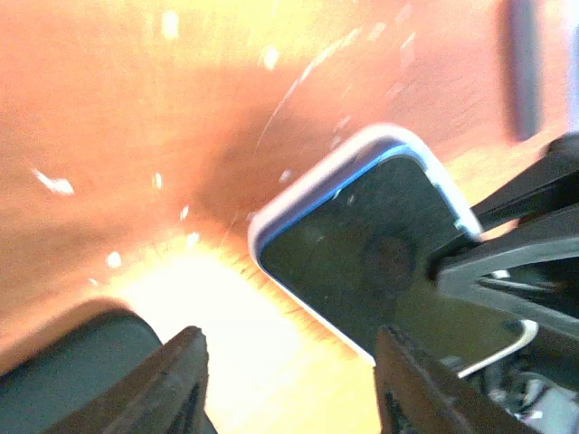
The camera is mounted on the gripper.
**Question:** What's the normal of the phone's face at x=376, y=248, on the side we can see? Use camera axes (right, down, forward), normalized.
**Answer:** (0.13, 0.52, -0.84)

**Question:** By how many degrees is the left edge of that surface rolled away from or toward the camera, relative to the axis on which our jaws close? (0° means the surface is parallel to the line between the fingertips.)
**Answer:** 8° toward

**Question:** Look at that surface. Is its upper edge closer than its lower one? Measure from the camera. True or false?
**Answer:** true

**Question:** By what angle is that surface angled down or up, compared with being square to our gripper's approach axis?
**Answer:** 7° down

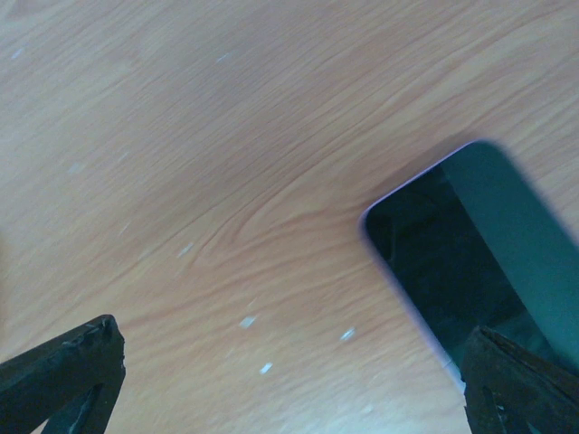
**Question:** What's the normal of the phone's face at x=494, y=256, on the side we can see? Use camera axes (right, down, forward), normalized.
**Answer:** (-0.13, -0.09, -0.99)

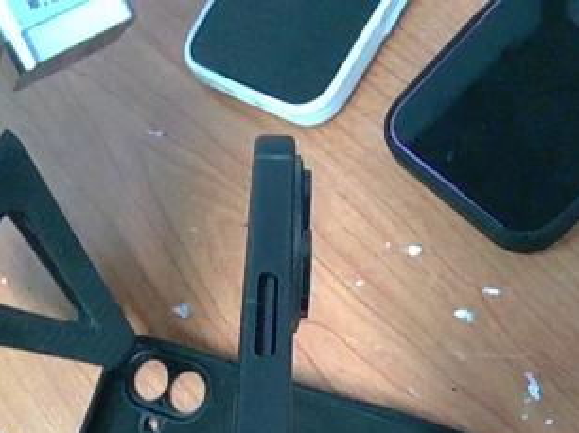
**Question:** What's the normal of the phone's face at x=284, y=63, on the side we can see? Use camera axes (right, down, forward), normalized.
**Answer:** (-0.36, -0.40, -0.84)

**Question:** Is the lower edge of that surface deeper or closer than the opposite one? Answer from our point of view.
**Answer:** closer

